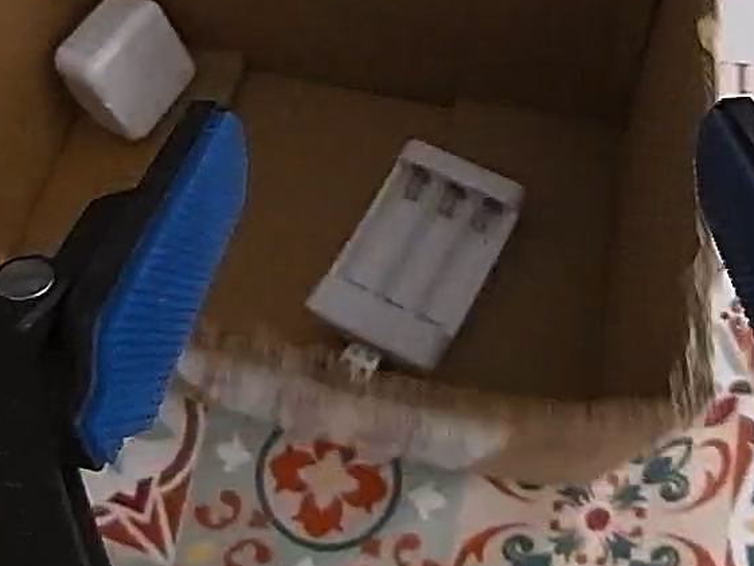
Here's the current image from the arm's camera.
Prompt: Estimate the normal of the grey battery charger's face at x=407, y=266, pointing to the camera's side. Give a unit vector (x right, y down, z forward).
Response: (-0.12, -0.19, -0.97)

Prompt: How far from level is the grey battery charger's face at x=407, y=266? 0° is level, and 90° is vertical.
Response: 5°.

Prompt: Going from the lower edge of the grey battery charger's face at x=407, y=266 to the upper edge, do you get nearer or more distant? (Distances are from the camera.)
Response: More distant.

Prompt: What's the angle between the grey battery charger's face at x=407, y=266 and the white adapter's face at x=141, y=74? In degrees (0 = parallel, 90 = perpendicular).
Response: 74°.

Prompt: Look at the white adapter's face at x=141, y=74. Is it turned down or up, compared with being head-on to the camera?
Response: Down.

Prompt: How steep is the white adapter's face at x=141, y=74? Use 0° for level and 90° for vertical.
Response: 77°.

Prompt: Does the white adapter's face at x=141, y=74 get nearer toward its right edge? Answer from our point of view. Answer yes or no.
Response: No.

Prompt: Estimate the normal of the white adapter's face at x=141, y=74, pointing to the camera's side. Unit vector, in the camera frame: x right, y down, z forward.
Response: (0.75, 0.47, -0.46)

